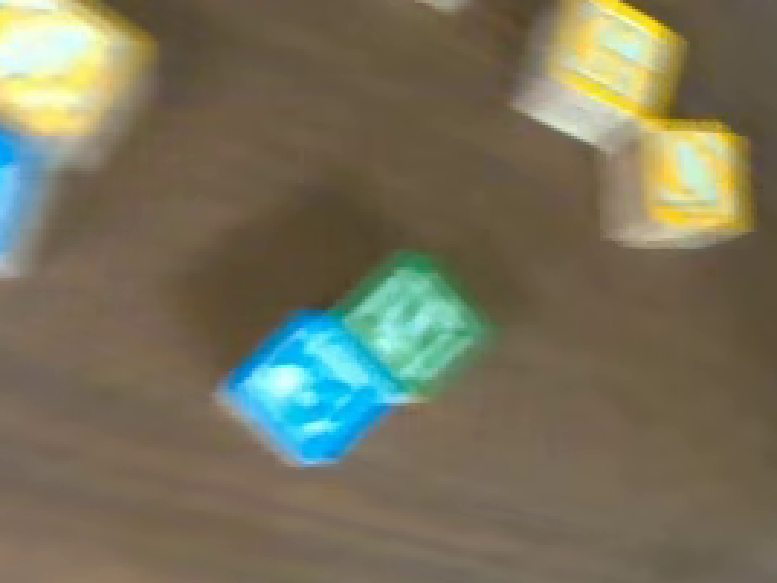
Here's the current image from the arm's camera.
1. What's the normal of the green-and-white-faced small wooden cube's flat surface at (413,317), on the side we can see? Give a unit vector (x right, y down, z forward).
x=0.23, y=-0.15, z=-0.96
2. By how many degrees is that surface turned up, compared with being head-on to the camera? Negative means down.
8
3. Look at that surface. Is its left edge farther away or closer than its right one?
Closer
